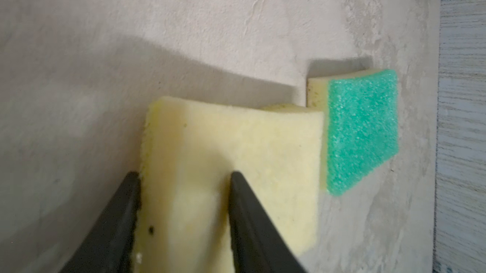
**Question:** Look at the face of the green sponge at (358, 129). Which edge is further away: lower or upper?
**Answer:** Lower

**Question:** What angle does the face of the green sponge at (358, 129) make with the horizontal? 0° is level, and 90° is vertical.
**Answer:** 1°

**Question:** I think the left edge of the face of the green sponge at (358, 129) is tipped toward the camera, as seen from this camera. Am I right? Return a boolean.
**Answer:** True

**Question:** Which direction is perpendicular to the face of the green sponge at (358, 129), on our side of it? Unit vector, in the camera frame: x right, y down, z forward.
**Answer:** x=0.72, y=0.23, z=-0.65

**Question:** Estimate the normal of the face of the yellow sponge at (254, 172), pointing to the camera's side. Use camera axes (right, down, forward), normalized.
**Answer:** x=0.76, y=0.21, z=-0.61

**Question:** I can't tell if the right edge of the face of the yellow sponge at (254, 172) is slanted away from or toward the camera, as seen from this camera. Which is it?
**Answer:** Away

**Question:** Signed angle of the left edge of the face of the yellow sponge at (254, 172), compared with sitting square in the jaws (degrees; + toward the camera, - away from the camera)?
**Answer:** 38

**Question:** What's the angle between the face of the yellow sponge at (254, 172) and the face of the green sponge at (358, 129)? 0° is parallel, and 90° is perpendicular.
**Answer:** 3°

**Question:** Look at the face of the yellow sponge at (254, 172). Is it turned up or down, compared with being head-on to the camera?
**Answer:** Down

